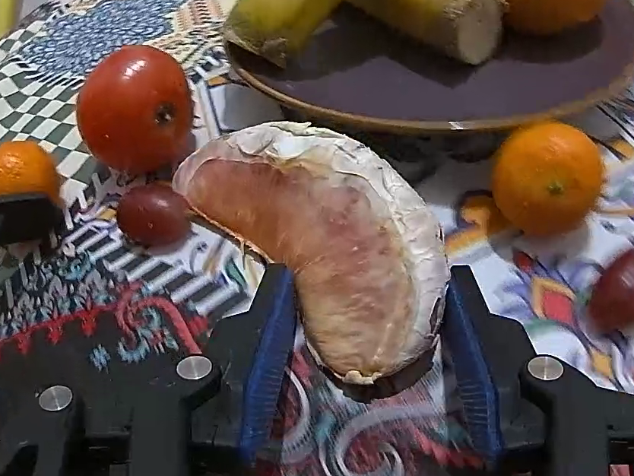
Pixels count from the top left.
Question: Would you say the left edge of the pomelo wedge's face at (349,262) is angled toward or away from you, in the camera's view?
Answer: away from me

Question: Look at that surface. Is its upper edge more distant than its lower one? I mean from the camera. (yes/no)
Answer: yes

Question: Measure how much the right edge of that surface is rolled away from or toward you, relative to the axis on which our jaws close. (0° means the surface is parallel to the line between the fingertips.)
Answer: toward me by 26°

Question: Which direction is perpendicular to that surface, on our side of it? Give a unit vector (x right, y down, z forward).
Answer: x=-0.52, y=-0.24, z=-0.82

